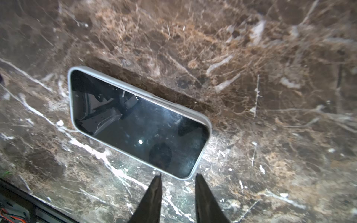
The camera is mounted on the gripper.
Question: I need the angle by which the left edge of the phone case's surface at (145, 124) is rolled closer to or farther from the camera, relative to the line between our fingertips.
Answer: Farther from the camera by 14 degrees.

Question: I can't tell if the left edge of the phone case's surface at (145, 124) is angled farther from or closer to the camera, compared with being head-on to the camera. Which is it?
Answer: Farther from the camera.

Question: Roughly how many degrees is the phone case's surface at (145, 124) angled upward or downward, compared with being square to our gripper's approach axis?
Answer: Upward by 5 degrees.

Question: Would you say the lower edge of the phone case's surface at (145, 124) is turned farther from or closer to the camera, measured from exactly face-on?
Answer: Farther from the camera.

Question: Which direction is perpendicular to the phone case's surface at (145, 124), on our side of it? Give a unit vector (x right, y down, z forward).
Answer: [-0.24, 0.37, -0.90]

